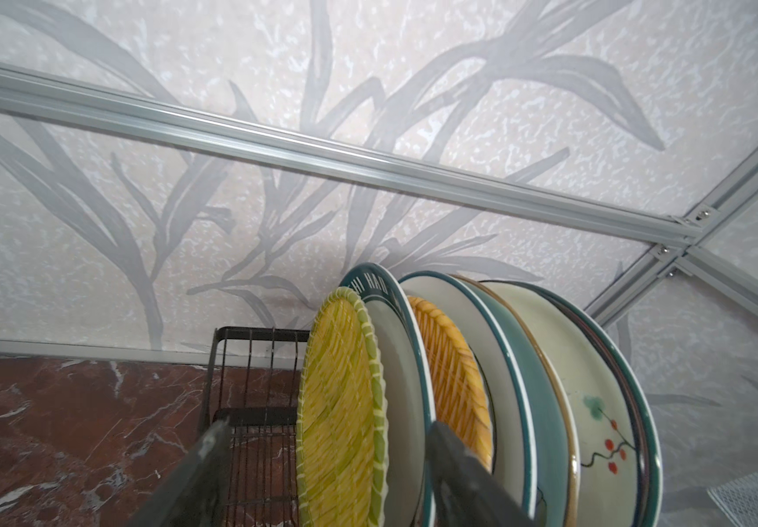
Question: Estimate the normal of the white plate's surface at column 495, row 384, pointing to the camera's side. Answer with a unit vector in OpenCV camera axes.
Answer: (-0.88, -0.18, -0.44)

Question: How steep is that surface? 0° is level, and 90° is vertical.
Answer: 85 deg

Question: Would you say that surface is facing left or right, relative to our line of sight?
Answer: Left

